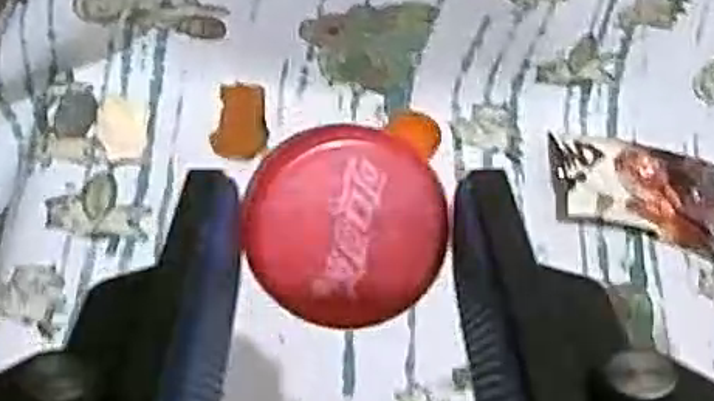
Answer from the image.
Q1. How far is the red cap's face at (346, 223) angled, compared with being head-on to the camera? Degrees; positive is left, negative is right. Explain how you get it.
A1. Normal (right, down, forward): x=0.02, y=0.10, z=-0.99
Result: -1

